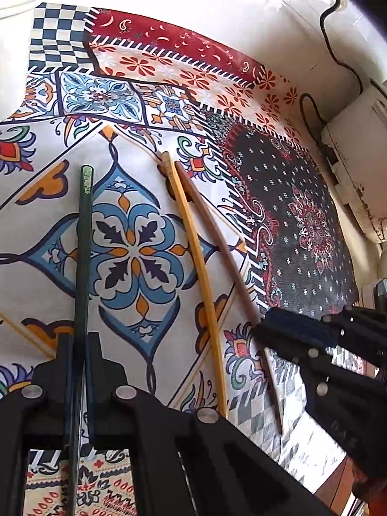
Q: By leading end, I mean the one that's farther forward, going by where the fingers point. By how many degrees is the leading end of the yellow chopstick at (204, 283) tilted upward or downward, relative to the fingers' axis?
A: 64° upward
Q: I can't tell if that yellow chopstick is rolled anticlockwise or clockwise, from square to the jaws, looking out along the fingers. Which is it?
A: anticlockwise
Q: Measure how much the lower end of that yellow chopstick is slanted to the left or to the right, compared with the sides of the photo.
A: 13° to the right
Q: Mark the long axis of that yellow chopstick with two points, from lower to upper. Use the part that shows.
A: (223, 418) and (163, 152)
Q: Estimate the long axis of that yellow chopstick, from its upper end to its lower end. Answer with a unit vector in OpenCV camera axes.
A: x=0.25, y=0.96, z=-0.15
